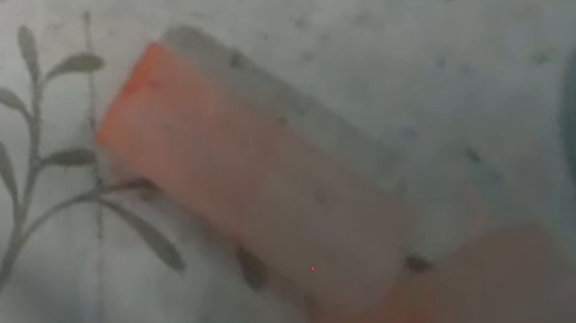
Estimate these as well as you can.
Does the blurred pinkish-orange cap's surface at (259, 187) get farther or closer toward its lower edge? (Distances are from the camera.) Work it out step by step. Normal (right, down, forward): x=0.02, y=0.22, z=-0.98
Result: farther
